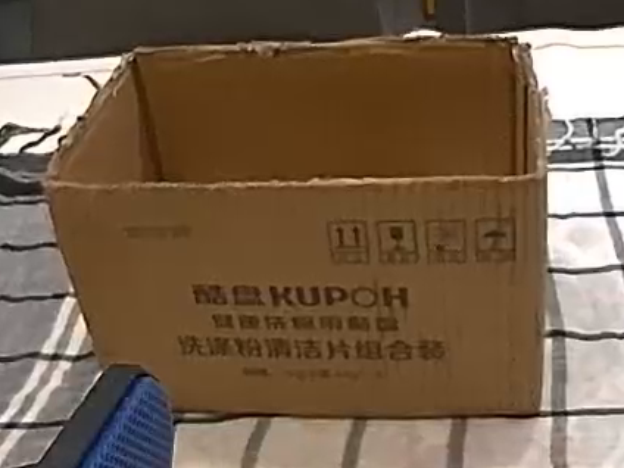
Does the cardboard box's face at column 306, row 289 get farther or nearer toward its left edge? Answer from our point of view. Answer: farther
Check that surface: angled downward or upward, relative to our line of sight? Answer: downward
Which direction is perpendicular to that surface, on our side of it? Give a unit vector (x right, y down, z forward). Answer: (-0.15, 0.61, -0.78)
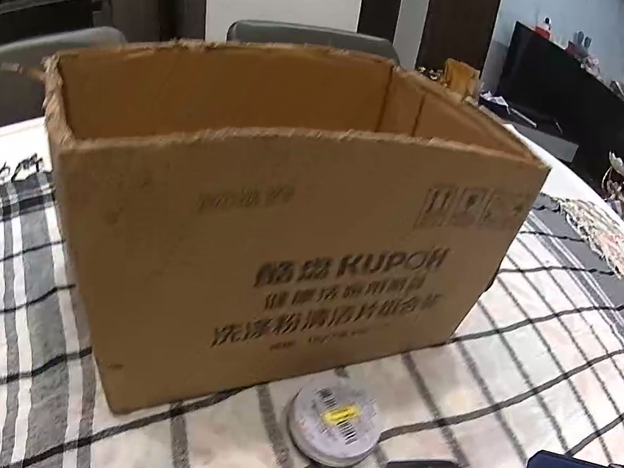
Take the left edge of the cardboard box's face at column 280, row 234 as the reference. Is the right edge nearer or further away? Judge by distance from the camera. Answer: further away
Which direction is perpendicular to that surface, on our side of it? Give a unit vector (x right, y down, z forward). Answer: (0.42, 0.61, -0.68)
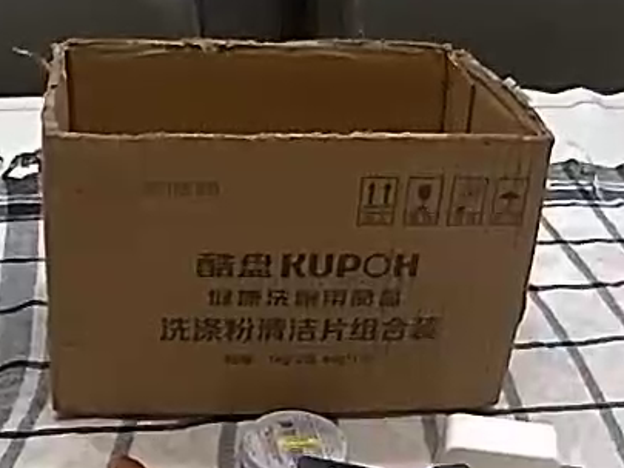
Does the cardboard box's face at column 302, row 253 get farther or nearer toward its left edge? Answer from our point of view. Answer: nearer
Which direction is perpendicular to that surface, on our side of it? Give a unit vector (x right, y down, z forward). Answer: (0.16, 0.48, -0.86)
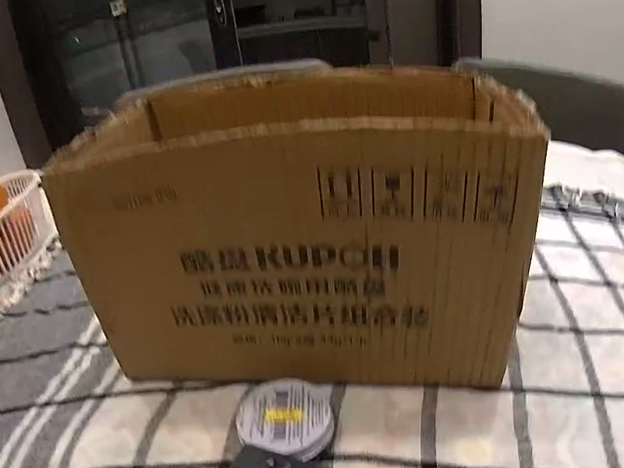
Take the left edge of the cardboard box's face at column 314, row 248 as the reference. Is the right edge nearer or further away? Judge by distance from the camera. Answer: nearer
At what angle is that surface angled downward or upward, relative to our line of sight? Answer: downward by 32 deg
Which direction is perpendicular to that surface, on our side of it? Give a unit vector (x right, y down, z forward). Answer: (-0.13, 0.50, -0.86)
